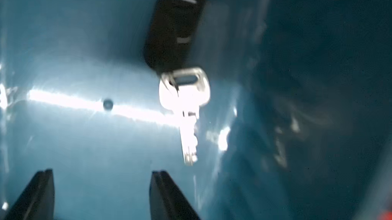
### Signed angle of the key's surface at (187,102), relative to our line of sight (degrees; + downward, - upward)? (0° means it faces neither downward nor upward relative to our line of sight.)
31

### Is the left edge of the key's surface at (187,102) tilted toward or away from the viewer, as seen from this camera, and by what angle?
10 deg toward

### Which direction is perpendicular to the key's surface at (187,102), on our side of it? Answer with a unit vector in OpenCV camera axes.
[0.18, 0.52, -0.83]

